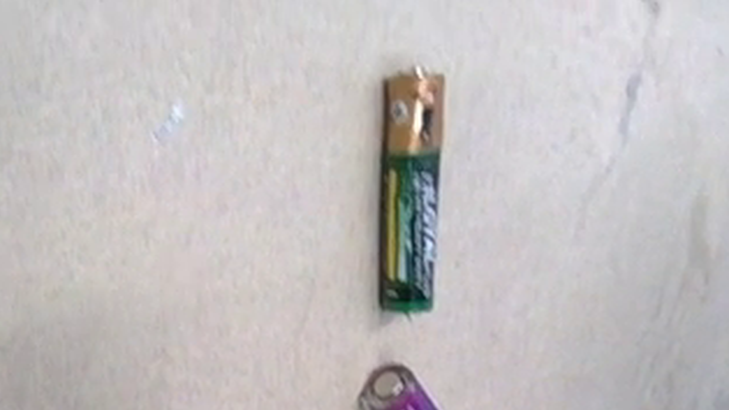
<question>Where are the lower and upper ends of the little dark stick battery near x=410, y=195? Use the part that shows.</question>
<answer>x=406, y=311 and x=413, y=71</answer>
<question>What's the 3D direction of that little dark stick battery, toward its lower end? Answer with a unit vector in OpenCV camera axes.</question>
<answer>(0.02, 1.00, 0.09)</answer>
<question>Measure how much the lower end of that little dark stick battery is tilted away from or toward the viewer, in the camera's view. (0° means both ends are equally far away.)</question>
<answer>away by 5 degrees</answer>
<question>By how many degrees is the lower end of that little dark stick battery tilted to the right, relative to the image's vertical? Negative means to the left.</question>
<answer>-2</answer>
